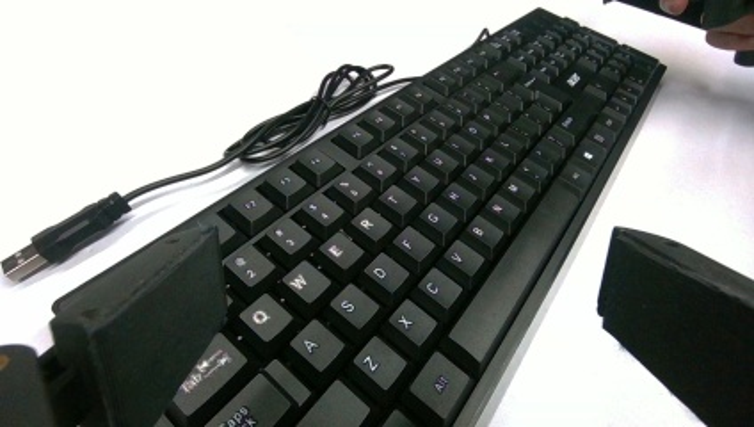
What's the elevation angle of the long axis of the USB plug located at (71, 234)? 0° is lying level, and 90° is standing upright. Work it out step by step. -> Ends: left (6, 274); right (124, 199)
Axis, right to left (right, down, forward): x=-0.60, y=0.61, z=-0.51
Up: x=0.14, y=-0.65, z=-0.75
Result: 5 degrees.
